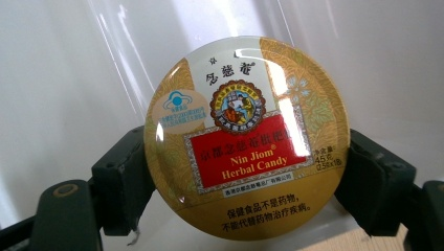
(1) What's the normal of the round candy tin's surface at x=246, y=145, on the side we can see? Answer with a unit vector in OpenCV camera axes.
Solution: (0.00, 0.08, -1.00)
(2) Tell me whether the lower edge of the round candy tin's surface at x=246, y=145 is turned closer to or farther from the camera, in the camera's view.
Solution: Farther from the camera.
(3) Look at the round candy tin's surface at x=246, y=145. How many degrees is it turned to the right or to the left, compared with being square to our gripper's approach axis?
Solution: 0 degrees.
